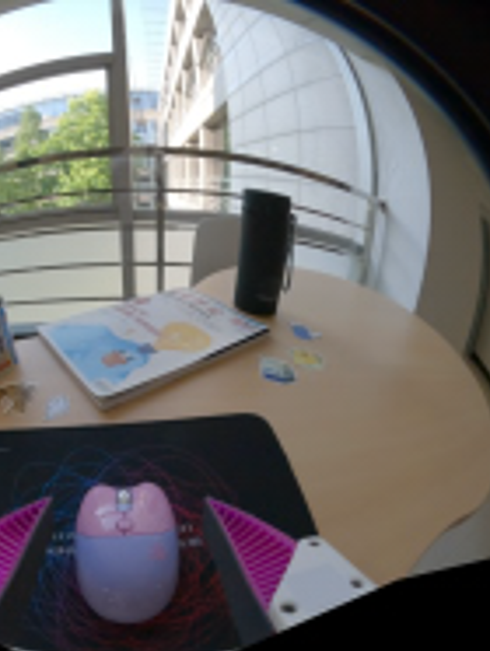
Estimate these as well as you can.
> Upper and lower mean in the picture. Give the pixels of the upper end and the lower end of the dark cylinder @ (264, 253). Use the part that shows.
(270, 193) and (254, 314)
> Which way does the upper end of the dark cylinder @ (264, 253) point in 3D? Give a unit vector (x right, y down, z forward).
[0.19, -0.90, -0.39]
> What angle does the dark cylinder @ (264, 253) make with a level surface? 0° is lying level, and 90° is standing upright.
88 degrees
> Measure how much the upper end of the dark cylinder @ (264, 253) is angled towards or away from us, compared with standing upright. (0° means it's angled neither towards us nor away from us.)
away from us by 2 degrees
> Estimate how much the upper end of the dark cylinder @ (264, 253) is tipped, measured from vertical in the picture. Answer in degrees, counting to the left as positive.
-8
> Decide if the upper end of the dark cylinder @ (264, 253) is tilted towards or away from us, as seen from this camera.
towards us
